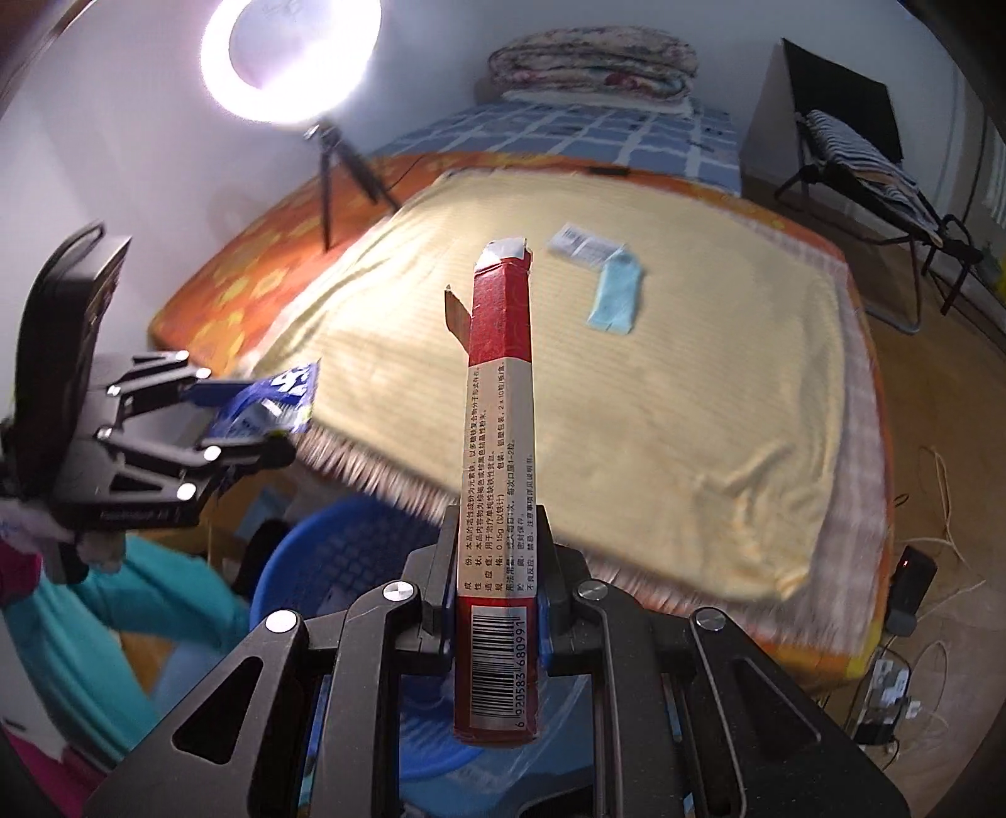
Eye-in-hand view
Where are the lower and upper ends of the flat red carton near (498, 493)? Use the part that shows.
(491, 745) and (502, 237)
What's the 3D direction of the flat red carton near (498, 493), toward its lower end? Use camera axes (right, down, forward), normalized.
[-0.01, 0.90, -0.43]
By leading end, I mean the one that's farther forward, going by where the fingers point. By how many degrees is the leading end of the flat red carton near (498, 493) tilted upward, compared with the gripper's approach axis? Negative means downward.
51
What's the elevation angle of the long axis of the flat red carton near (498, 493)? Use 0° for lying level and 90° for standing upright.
8°.
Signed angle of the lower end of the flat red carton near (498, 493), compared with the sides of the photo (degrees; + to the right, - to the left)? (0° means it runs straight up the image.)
-1
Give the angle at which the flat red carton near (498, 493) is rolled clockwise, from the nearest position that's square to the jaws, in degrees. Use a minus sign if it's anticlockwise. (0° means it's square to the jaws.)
2
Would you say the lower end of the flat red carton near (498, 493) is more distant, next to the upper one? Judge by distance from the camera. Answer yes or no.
No.
